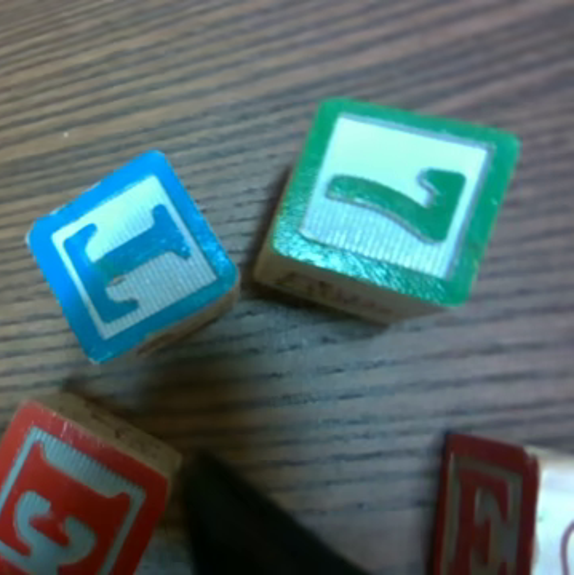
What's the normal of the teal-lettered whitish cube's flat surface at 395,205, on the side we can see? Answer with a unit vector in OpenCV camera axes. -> x=0.14, y=-0.15, z=-0.98
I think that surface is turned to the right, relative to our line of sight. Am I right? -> yes
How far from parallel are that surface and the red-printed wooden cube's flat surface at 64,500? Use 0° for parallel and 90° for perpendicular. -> 2 degrees
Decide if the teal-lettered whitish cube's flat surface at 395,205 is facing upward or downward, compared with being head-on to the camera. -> up
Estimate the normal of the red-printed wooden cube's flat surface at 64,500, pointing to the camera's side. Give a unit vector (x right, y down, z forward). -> x=0.15, y=-0.11, z=-0.98
